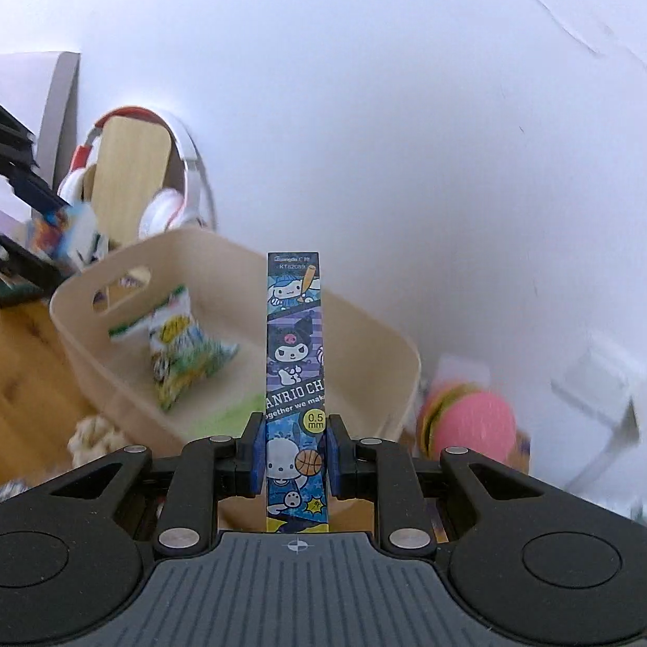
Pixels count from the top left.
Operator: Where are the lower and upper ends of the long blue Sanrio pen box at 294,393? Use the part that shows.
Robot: 296,533 and 292,251
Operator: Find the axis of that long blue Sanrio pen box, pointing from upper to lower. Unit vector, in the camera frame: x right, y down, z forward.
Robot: x=0.04, y=0.93, z=-0.36
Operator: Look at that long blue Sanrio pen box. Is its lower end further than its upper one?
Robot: No.
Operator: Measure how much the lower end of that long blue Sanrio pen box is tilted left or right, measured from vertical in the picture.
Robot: Right by 1 degree.
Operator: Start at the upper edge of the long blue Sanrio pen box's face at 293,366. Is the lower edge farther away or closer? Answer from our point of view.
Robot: Closer.
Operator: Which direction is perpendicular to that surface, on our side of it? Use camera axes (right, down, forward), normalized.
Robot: x=0.05, y=-0.37, z=-0.93
